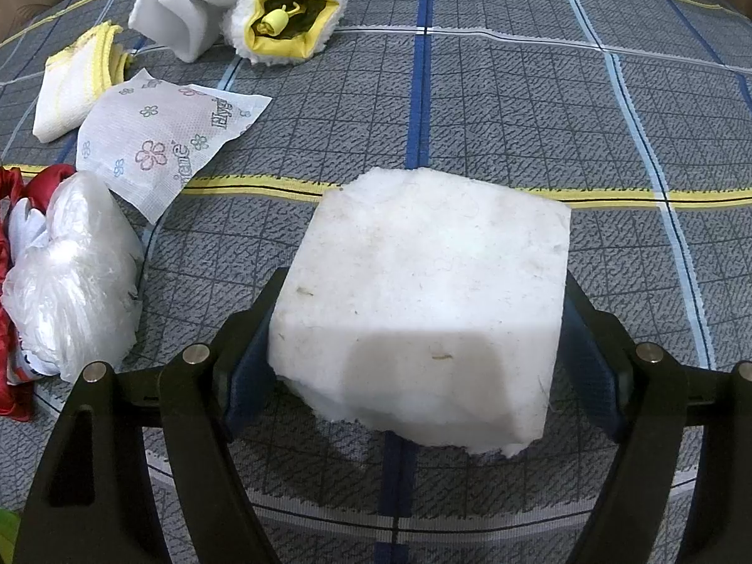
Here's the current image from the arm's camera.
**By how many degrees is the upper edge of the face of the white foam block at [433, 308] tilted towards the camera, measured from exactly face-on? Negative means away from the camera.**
-17

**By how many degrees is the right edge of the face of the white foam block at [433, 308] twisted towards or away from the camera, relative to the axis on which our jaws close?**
away from the camera by 1 degree

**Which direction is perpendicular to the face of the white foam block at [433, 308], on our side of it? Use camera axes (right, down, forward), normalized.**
[-0.08, -0.36, -0.93]

